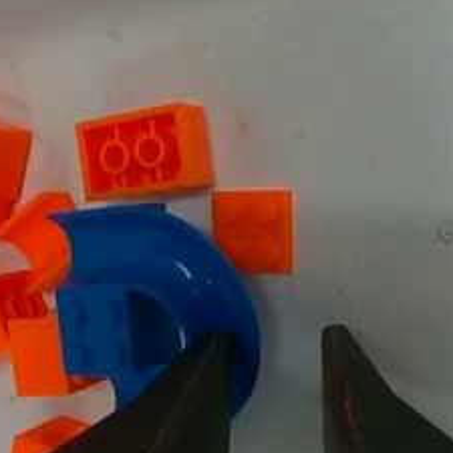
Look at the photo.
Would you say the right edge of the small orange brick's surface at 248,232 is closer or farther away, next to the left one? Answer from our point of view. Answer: closer
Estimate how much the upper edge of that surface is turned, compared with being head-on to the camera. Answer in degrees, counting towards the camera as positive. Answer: 7
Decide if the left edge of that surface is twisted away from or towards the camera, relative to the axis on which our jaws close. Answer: away from the camera
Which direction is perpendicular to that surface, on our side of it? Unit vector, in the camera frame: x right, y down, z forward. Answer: x=-0.40, y=0.10, z=-0.91
